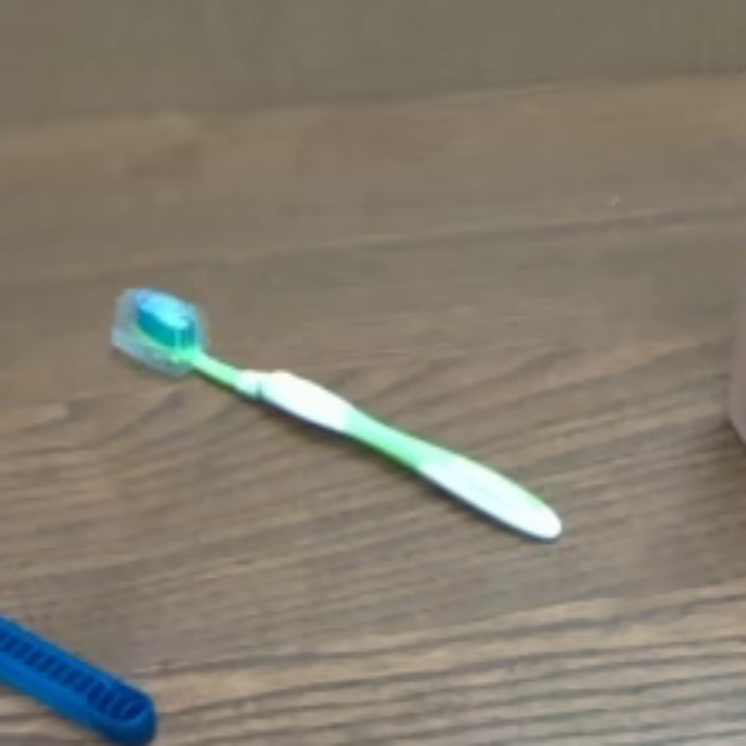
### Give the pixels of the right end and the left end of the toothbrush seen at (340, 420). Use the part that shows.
(563, 522) and (111, 314)

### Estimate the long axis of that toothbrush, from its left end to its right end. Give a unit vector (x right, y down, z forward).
x=0.78, y=0.34, z=-0.52

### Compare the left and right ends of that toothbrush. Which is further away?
Left.

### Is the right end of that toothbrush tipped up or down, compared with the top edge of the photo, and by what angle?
Down by 25 degrees.

